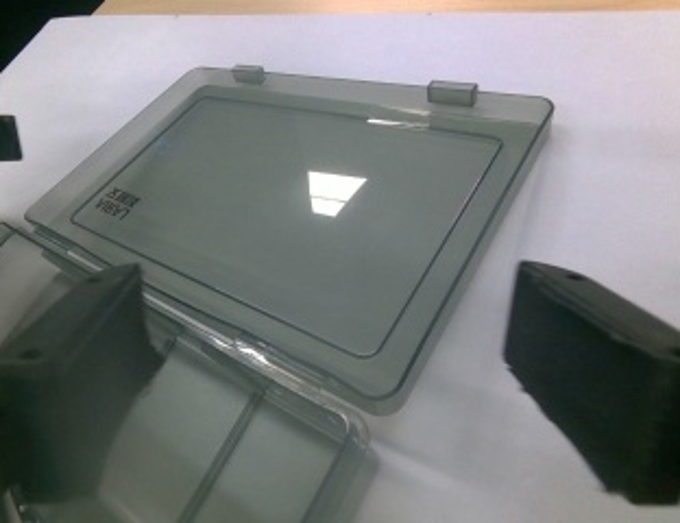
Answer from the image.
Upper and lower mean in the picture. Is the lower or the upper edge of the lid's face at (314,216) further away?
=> upper
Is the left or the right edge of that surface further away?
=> left
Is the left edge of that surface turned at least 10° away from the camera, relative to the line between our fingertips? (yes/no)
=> yes
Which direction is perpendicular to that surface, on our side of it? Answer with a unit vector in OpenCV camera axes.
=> [-0.26, -0.52, -0.81]
